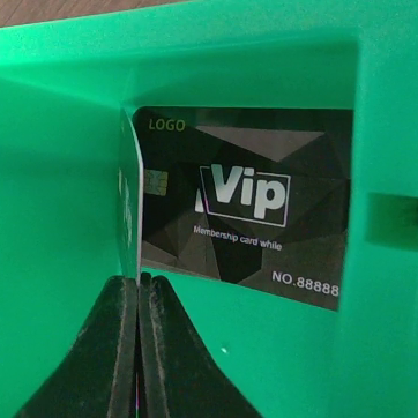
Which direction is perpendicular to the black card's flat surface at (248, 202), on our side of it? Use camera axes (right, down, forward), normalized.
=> (-0.48, 0.08, -0.87)
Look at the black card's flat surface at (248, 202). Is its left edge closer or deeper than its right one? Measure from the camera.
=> Deeper.
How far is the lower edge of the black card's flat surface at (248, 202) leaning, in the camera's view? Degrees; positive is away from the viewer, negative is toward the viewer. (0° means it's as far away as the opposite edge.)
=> 5
